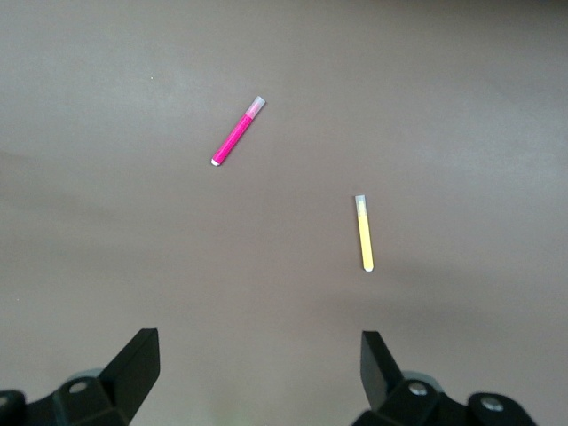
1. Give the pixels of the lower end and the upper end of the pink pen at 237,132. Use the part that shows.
214,165 and 262,98
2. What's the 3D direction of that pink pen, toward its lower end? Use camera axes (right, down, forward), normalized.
(-0.60, 0.79, 0.10)
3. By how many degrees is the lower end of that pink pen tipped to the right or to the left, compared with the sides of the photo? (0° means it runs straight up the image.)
36° to the left
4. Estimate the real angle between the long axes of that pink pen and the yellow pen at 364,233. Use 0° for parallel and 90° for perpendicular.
45°
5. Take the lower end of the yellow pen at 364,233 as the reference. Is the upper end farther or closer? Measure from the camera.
closer
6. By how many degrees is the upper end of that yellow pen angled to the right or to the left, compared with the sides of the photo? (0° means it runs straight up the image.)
7° to the left
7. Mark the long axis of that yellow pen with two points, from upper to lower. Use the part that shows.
360,195 and 369,271
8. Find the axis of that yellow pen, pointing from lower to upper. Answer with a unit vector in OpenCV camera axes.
(-0.15, -0.98, -0.12)
